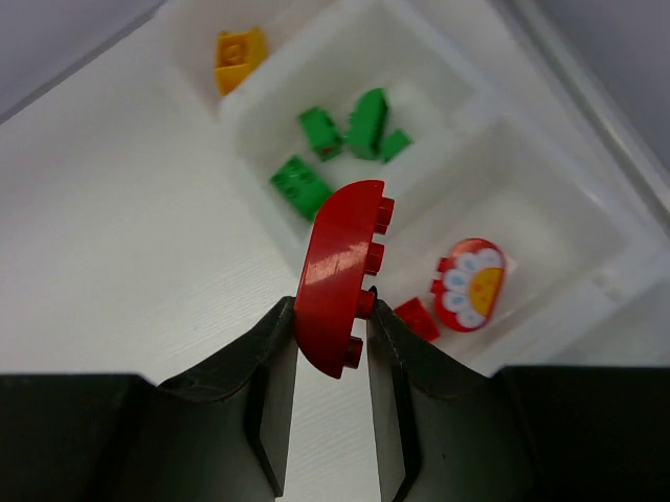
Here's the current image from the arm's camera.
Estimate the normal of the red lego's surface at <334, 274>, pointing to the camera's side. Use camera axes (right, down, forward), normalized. (-0.14, -0.15, -0.98)
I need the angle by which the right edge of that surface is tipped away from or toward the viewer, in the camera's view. Toward by 8 degrees
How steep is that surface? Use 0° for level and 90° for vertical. 8 degrees
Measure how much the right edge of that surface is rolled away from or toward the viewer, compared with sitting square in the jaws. Toward by 8 degrees
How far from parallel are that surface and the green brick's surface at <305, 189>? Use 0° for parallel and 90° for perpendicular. 2 degrees
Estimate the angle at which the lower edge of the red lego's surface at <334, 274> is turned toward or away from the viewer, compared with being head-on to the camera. Toward by 5 degrees
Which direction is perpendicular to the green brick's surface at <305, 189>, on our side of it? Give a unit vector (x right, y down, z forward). (-0.18, -0.14, -0.97)
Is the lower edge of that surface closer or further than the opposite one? Closer
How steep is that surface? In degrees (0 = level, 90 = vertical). 6 degrees
